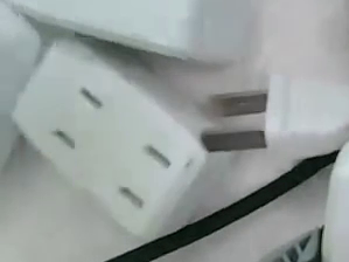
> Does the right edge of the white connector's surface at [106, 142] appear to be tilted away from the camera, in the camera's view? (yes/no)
no
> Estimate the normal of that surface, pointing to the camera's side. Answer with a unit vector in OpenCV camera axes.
(-0.52, 0.04, -0.85)
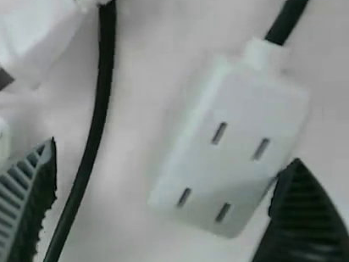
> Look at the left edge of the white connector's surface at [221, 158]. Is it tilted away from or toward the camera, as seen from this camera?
toward
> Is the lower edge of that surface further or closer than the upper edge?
further
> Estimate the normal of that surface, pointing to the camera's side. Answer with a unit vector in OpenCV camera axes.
(0.08, 0.39, -0.92)
